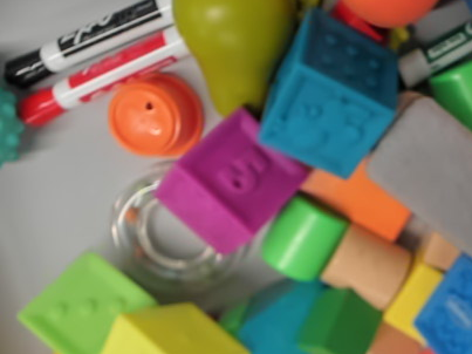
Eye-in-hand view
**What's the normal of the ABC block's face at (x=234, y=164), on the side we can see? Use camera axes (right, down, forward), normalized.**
(0.28, -0.25, -0.93)

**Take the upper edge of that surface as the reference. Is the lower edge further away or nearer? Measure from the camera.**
nearer

